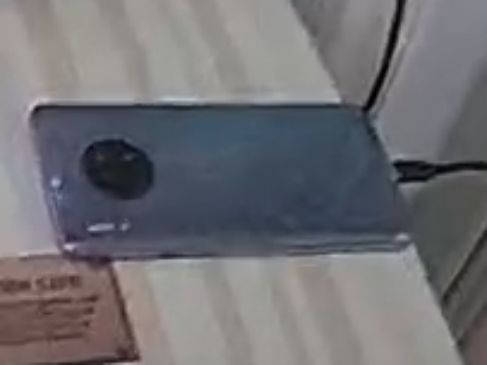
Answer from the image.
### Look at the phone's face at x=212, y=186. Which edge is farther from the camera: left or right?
the right edge

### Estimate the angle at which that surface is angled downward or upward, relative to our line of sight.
42 degrees upward

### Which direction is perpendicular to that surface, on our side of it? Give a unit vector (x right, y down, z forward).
(0.32, -0.64, -0.70)

